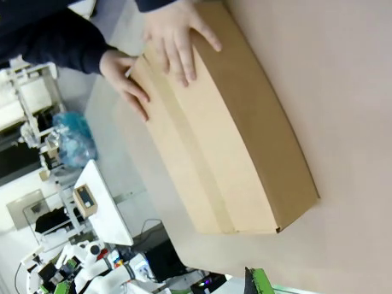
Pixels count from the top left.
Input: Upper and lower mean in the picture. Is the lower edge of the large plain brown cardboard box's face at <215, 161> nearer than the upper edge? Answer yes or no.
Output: no
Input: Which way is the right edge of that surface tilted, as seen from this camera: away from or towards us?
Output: towards
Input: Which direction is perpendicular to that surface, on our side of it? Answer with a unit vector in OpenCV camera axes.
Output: [-0.78, 0.34, -0.52]
